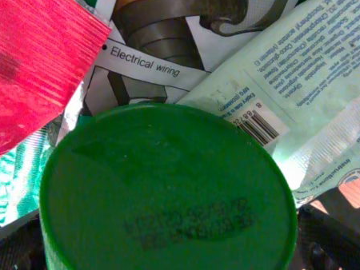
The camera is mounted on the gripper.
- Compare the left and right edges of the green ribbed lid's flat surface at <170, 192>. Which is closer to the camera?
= the left edge
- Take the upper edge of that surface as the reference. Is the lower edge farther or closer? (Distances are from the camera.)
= closer
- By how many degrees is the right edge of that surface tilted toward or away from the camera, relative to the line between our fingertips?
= 9° away from the camera
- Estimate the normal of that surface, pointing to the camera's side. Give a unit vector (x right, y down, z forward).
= (0.18, -0.57, -0.80)
